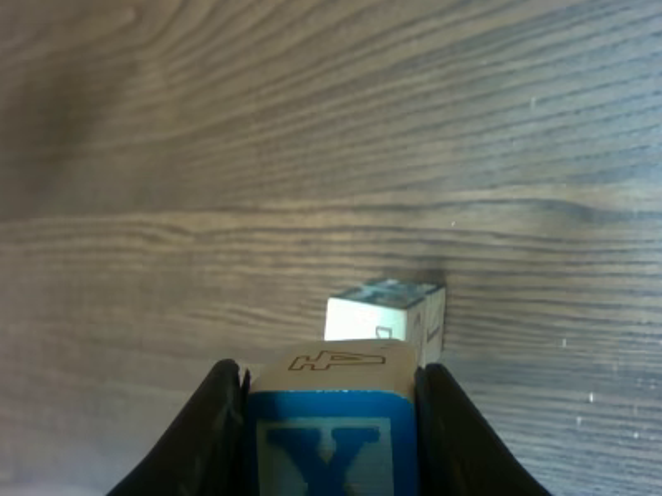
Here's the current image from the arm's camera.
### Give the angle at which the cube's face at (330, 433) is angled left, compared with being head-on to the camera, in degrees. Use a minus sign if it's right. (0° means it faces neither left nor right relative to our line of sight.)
8

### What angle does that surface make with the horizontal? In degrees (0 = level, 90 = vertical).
18 deg

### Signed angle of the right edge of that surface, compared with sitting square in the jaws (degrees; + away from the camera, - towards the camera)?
-5

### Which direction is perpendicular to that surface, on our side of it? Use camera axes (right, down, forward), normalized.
x=-0.13, y=0.07, z=-0.99

